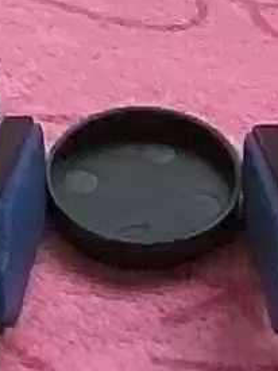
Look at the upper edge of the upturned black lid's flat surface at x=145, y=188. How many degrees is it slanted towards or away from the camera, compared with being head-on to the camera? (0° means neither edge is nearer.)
away by 35 degrees
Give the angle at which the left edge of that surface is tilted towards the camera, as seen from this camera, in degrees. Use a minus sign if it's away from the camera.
-1
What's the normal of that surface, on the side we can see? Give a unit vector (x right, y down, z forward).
x=-0.01, y=-0.57, z=-0.82
